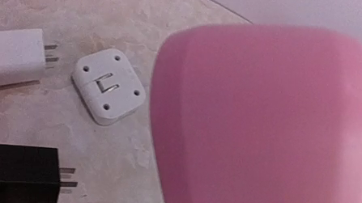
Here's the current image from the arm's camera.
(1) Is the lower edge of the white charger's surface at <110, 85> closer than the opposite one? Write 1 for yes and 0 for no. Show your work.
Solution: Normal (right, down, forward): (0.56, -0.40, -0.73)
Result: 1
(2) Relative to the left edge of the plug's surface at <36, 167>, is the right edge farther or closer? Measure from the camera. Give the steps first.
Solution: Normal (right, down, forward): (0.54, -0.67, -0.51)
Result: Farther.
